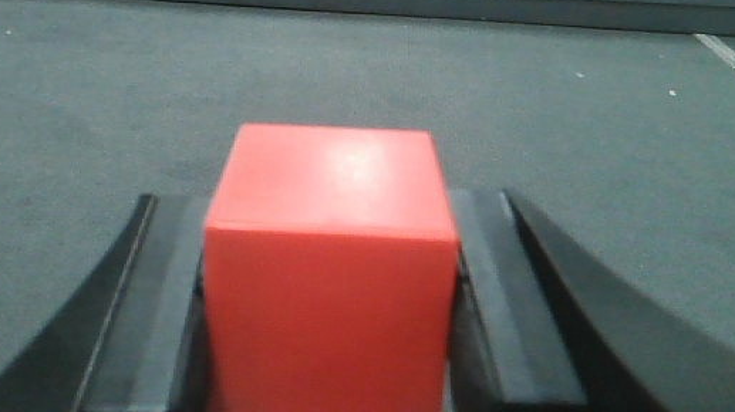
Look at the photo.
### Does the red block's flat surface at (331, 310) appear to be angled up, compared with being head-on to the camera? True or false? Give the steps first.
Normal (right, down, forward): x=0.05, y=0.52, z=-0.85
Result: False

